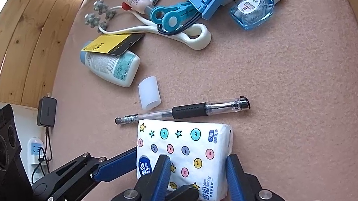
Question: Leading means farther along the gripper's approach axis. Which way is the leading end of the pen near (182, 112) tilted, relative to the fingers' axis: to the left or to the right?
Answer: to the left

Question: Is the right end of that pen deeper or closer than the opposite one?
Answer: closer

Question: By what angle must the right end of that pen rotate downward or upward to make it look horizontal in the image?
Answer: turn it downward by 7°

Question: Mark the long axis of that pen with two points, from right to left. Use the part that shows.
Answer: (250, 104) and (115, 120)

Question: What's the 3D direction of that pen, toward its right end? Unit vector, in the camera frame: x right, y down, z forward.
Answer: x=0.82, y=-0.14, z=-0.55

